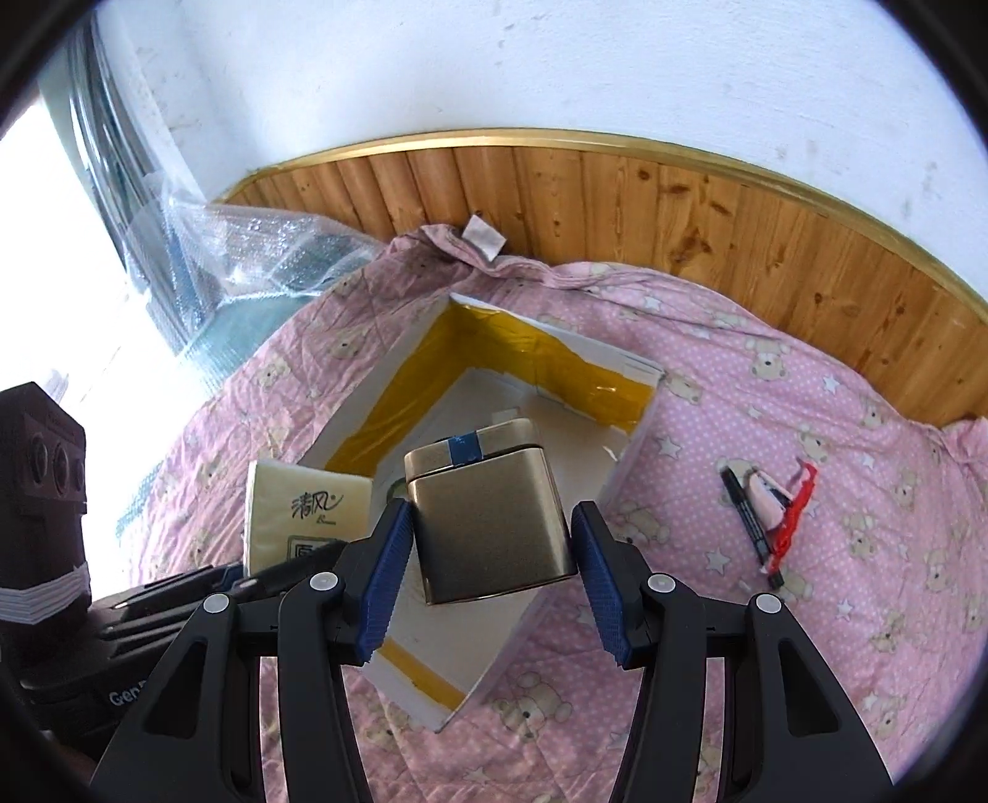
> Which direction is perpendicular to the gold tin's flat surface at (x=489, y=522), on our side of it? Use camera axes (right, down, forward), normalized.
x=-0.25, y=-0.31, z=-0.92
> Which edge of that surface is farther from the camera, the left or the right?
The left edge
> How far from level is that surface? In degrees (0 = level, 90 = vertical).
18 degrees
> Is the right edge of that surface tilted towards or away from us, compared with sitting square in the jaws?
Towards us
